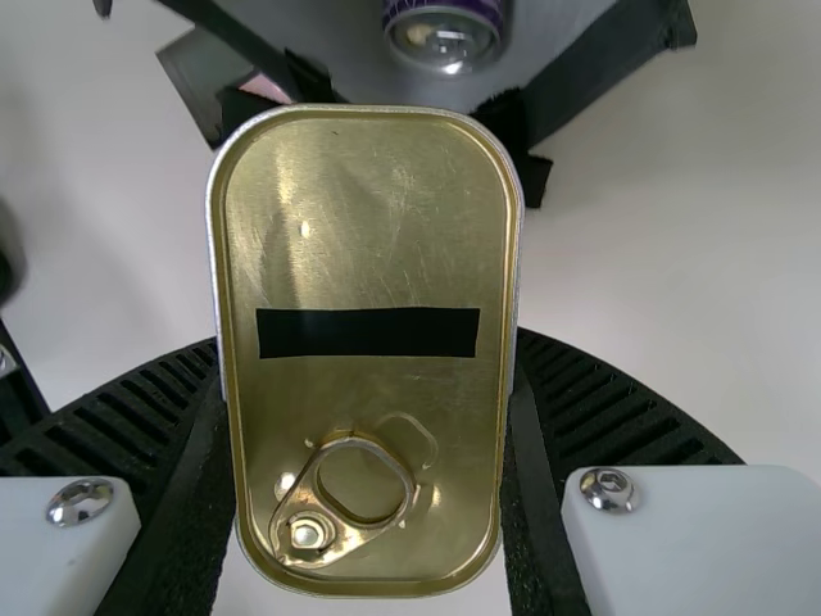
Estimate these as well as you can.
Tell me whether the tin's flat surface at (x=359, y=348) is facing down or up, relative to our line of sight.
down
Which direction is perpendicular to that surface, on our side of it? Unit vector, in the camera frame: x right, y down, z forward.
[0.02, 0.17, -0.98]
